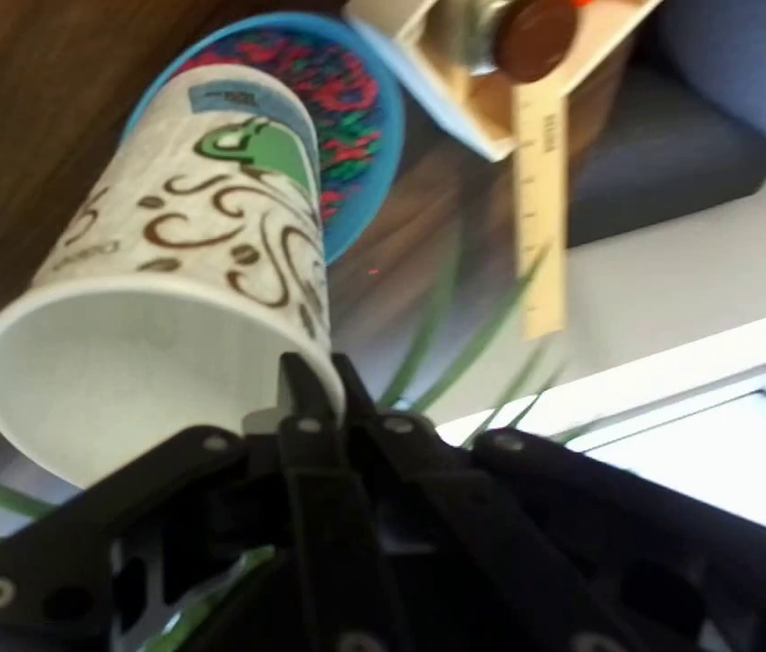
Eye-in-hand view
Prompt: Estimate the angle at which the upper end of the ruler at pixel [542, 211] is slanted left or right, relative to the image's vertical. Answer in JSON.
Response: {"direction": "left", "degrees": 1}

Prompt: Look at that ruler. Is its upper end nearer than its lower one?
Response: yes

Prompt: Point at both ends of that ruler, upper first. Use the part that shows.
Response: [540, 77] and [544, 339]

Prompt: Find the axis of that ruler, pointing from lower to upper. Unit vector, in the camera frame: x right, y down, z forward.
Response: (-0.14, -0.80, -0.58)

